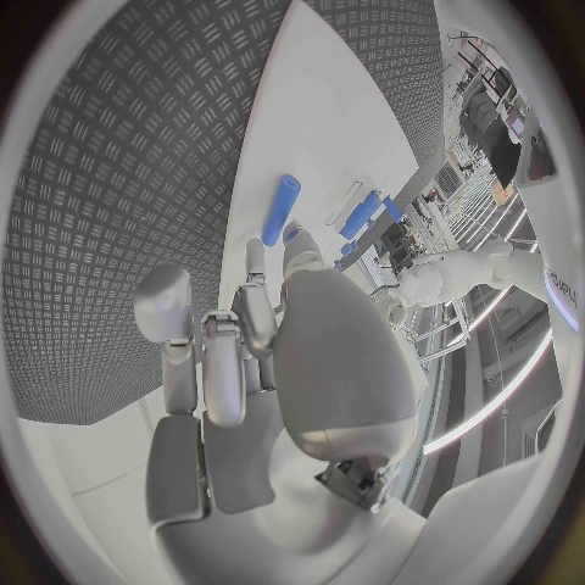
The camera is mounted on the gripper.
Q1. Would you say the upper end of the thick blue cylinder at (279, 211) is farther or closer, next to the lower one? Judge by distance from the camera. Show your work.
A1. Ends: upper (293, 178); lower (266, 244)
Axis, lower to upper (right, down, forward): (0.43, -0.48, -0.77)
Result: closer

